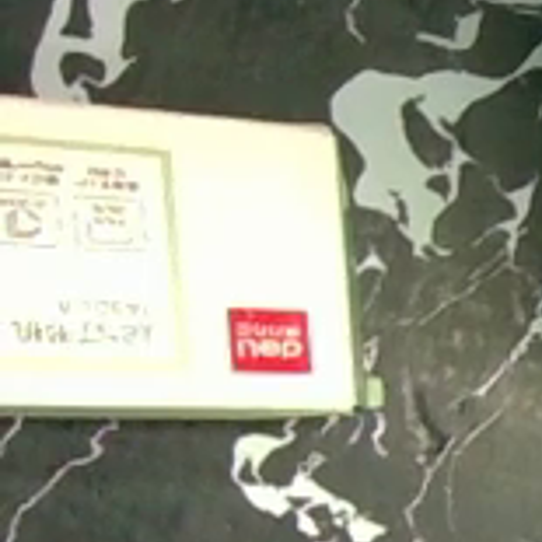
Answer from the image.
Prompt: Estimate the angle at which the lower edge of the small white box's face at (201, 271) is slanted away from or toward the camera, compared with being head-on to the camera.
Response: toward the camera by 7°

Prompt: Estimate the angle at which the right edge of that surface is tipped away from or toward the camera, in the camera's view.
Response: toward the camera by 2°

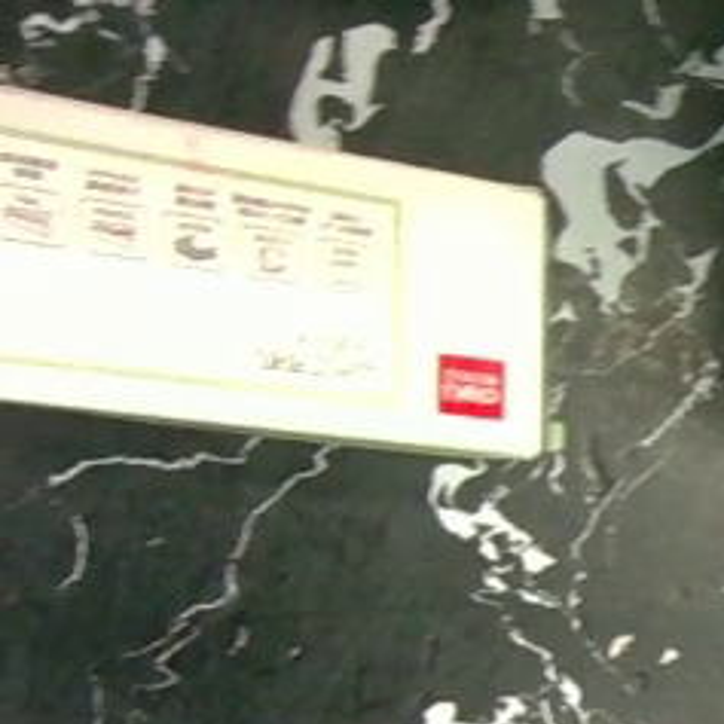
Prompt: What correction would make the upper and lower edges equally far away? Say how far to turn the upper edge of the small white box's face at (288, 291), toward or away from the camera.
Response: turn it toward the camera by 4°

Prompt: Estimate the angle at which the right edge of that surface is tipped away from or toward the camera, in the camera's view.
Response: toward the camera by 6°

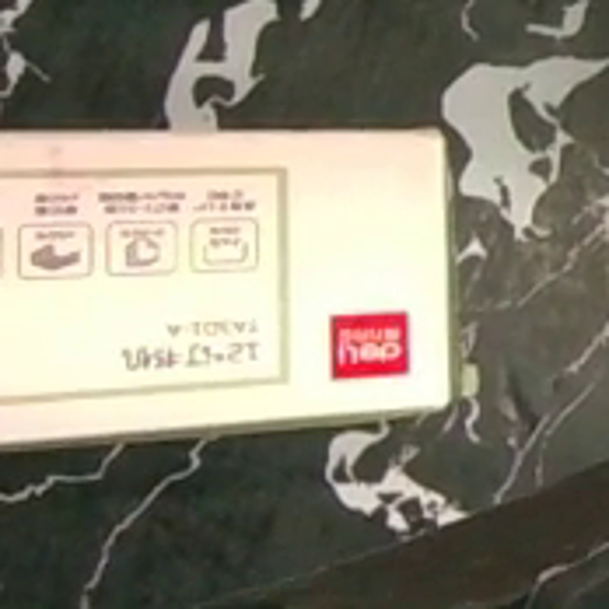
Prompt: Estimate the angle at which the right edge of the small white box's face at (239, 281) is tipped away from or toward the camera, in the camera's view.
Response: toward the camera by 4°

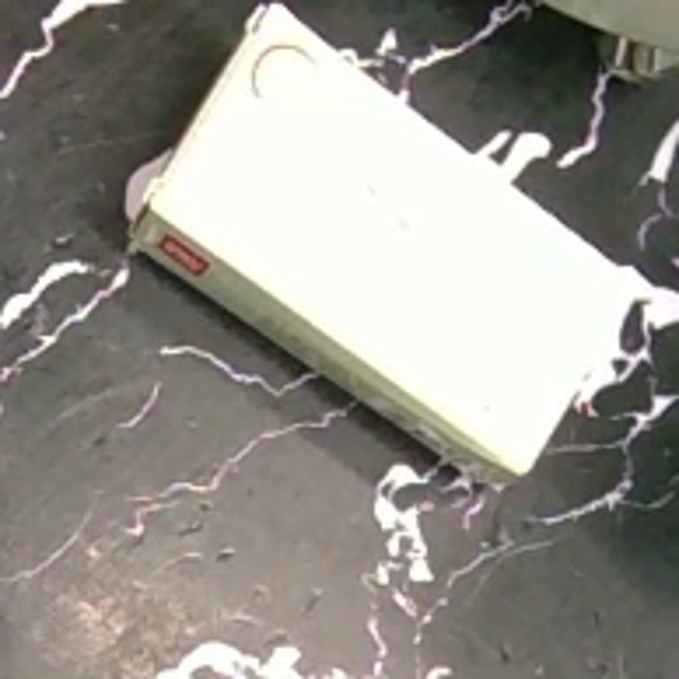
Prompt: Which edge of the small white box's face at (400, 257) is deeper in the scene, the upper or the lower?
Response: the upper edge

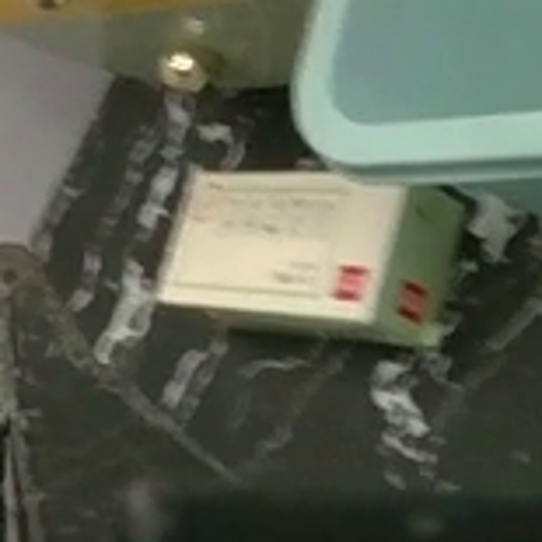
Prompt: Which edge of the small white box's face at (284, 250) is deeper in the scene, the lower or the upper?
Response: the upper edge

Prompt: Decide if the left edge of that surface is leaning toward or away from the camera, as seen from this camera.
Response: away from the camera

